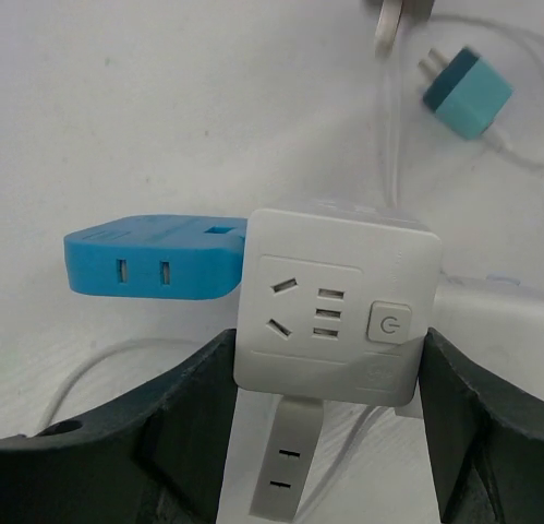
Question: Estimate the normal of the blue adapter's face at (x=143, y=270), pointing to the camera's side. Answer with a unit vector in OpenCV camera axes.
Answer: (-0.16, 0.19, -0.97)

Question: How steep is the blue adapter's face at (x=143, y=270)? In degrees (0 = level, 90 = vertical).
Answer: 26 degrees

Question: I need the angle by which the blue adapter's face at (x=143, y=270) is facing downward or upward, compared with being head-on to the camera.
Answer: 13 degrees down

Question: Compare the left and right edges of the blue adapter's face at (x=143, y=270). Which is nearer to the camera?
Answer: right

